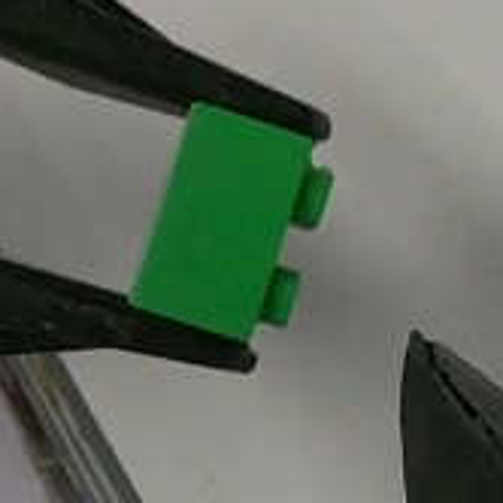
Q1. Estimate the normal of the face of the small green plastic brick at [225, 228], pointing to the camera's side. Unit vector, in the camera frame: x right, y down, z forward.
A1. x=0.07, y=0.01, z=-1.00

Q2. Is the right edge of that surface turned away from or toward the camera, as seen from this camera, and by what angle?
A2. away by 3 deg

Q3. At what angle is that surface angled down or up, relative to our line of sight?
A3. 0 deg

